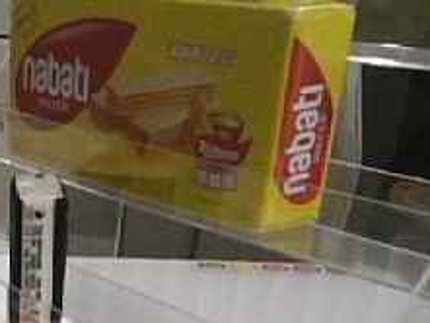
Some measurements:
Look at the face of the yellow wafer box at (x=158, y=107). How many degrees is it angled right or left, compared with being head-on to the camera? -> 48° left
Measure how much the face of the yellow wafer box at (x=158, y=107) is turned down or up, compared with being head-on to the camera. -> 7° down
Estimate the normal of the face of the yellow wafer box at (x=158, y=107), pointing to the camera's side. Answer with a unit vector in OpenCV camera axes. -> x=-0.70, y=0.11, z=-0.71
